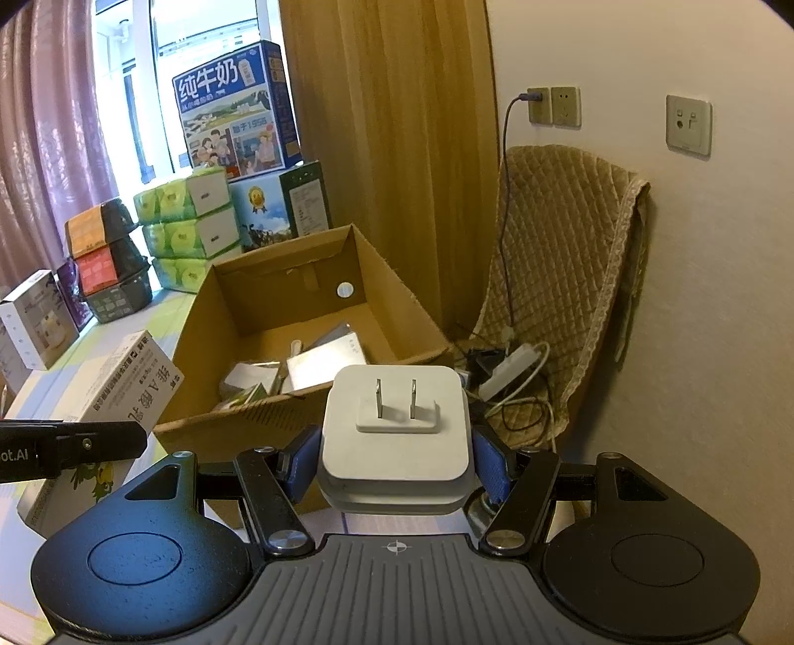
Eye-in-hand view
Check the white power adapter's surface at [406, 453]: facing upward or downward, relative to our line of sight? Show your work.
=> Normal (right, down, forward): (-0.04, -0.78, -0.63)
Result: up
